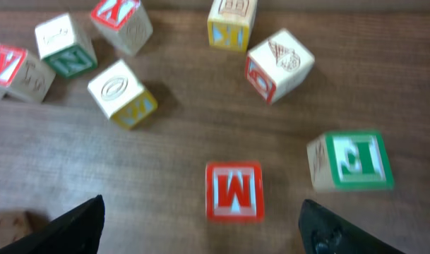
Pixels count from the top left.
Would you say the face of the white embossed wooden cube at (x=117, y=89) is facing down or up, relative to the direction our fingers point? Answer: Up
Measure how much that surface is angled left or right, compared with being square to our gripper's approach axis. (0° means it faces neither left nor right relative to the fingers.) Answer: 8° left
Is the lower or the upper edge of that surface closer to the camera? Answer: The lower edge
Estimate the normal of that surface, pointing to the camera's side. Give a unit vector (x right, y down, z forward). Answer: x=-0.06, y=-0.26, z=-0.96
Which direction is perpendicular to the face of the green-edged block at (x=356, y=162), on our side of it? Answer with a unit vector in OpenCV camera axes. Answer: x=-0.07, y=-0.29, z=-0.95
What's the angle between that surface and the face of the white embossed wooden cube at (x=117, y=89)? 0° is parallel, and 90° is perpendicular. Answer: 2°
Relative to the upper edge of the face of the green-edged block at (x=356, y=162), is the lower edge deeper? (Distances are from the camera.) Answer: No
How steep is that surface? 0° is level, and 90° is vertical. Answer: 1°
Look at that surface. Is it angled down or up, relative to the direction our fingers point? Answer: Up
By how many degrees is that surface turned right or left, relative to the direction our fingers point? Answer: 9° left
